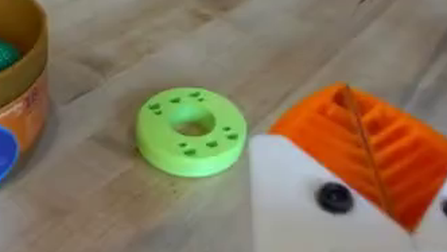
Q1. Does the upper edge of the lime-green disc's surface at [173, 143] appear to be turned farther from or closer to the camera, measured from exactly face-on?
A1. farther

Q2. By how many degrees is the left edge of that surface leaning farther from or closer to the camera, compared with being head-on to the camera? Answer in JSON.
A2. {"direction": "closer", "degrees": 4}

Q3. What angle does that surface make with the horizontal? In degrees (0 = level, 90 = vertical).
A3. 1°

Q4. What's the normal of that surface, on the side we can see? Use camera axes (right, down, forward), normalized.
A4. x=0.11, y=-0.75, z=-0.66

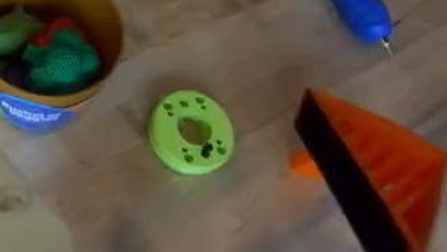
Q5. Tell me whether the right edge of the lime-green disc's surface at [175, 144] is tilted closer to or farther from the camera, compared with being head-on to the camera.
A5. farther

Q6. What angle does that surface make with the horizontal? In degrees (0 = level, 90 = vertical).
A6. 1°

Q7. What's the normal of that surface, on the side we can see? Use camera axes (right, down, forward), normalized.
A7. x=0.46, y=-0.41, z=-0.79

